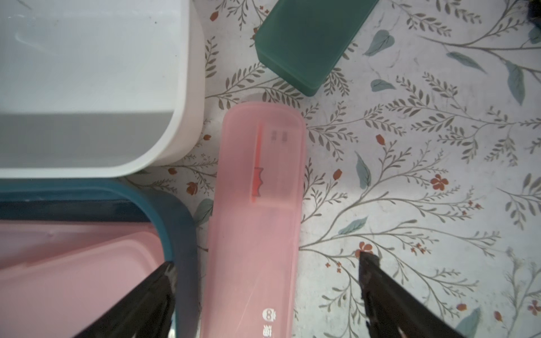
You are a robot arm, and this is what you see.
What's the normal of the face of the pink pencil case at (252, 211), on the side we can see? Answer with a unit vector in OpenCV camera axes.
(-0.03, 0.04, -1.00)
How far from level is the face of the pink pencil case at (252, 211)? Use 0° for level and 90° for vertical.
5°
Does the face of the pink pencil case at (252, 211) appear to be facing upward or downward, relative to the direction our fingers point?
upward
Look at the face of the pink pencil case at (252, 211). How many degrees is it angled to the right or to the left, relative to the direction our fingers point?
3° to the left
